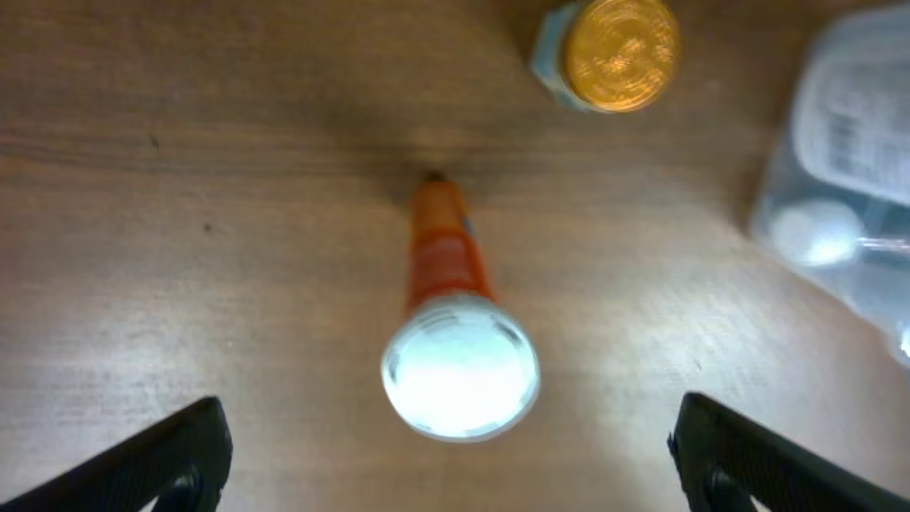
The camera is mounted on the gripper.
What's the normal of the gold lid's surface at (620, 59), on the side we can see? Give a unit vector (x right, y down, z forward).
x=0.01, y=0.39, z=-0.92

